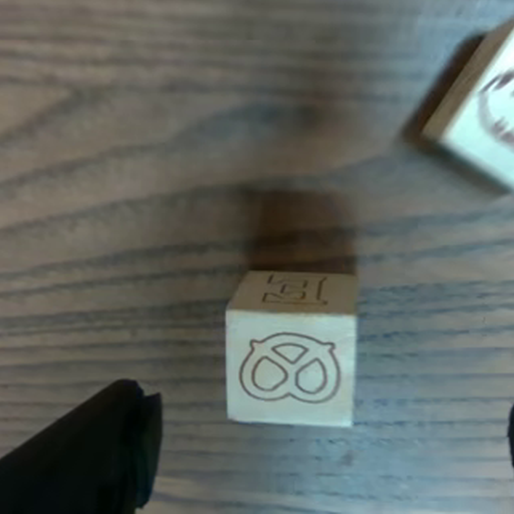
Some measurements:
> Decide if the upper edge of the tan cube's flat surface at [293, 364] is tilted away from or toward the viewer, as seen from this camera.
toward the viewer
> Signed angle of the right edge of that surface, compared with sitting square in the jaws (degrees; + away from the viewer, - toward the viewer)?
-3
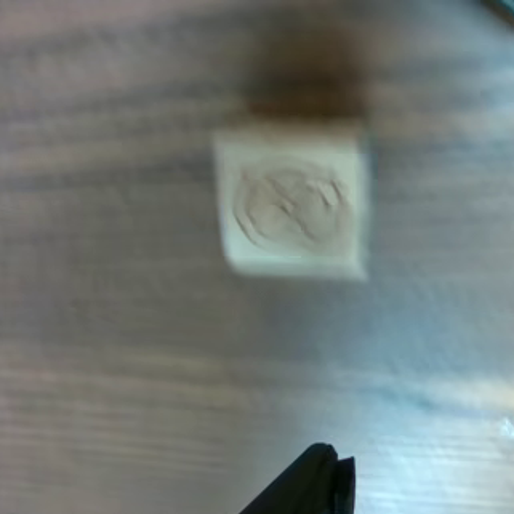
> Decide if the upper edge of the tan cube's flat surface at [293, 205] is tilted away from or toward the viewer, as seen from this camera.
toward the viewer
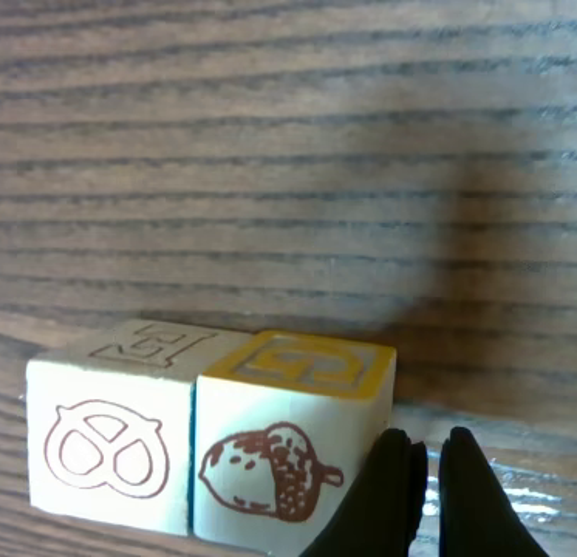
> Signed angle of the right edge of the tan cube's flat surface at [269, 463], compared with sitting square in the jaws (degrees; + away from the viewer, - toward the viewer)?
-3
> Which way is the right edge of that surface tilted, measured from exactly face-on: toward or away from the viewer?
toward the viewer
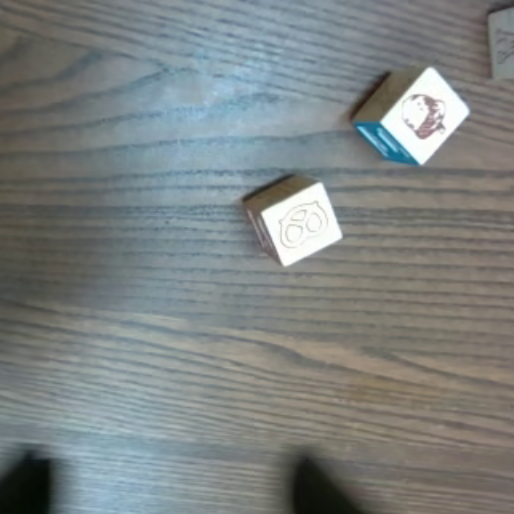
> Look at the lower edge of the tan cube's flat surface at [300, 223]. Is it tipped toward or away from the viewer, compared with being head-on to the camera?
away from the viewer
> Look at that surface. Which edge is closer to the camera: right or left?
the left edge
